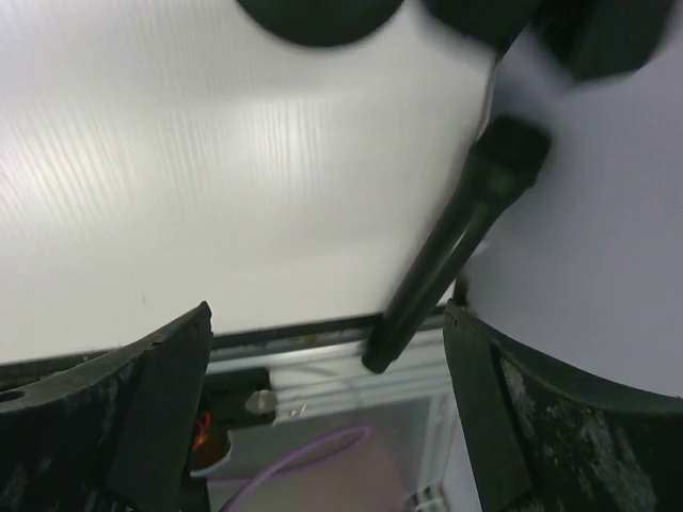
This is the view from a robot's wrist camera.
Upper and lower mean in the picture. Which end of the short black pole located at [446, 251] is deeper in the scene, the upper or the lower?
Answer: The lower end.
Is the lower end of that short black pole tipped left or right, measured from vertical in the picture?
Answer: Left.
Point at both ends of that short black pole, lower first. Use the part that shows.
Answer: [369, 369] and [529, 122]
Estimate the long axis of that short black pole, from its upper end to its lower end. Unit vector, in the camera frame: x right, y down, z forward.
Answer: (-0.37, 0.76, 0.53)
